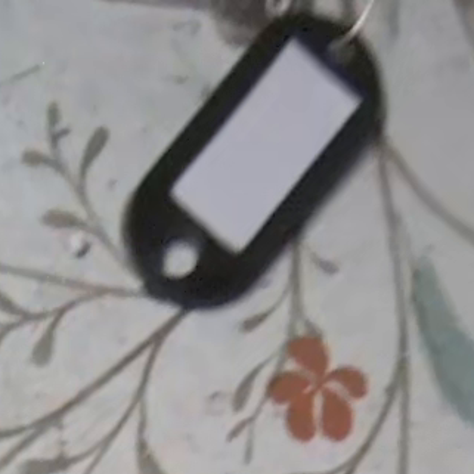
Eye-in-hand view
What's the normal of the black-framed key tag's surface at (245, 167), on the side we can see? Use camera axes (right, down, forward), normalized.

x=0.13, y=-0.55, z=-0.83

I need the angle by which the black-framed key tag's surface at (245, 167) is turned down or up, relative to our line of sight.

36 degrees up

